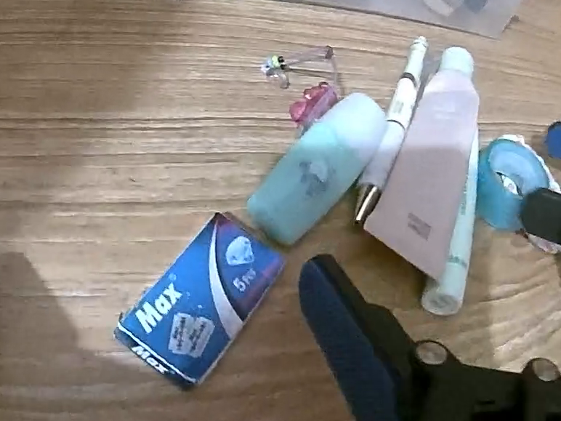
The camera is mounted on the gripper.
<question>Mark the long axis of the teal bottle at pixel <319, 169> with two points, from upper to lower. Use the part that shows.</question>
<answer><375, 101> and <261, 234></answer>
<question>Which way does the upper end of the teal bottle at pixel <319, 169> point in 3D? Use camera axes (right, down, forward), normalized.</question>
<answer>(0.58, -0.62, 0.53)</answer>
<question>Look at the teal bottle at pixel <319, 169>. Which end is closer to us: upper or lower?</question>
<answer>lower</answer>
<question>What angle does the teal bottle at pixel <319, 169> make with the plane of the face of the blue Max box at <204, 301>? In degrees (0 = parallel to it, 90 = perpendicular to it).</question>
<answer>4 deg</answer>
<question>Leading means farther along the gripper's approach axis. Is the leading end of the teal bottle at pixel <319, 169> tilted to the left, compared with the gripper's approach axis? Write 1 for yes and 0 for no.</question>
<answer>0</answer>
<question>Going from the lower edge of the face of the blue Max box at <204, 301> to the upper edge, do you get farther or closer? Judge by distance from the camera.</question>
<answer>farther</answer>
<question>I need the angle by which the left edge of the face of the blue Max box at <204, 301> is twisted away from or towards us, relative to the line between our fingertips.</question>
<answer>towards by 6 deg</answer>
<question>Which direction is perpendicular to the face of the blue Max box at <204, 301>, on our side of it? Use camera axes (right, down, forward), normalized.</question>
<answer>(0.36, -0.47, -0.81)</answer>
